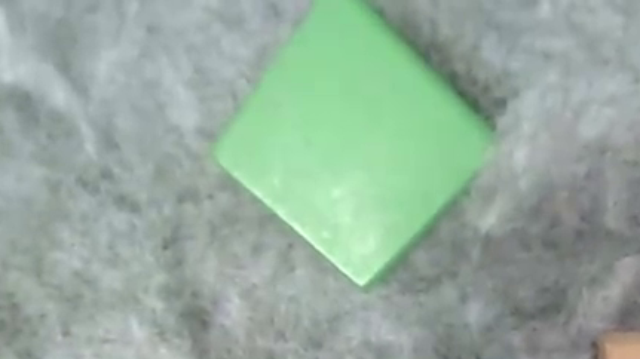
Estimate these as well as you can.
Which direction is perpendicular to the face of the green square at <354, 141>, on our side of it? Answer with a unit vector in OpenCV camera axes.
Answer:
[-0.26, 0.12, -0.96]
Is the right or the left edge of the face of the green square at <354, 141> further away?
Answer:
The left edge
